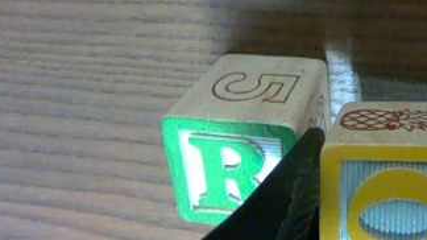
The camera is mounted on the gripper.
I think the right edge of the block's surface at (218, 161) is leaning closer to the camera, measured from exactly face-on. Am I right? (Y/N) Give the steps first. Normal (right, down, forward): [-0.42, 0.52, -0.75]
Result: Y
